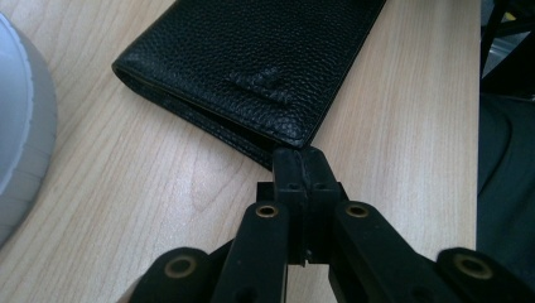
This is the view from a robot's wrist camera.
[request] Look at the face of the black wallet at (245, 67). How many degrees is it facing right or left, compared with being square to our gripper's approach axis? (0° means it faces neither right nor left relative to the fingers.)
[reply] 11° right
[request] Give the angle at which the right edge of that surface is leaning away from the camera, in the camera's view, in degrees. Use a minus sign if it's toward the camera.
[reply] 6
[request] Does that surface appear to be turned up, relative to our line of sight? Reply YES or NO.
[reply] YES
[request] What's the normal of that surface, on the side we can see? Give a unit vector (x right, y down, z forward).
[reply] [0.15, -0.37, -0.92]
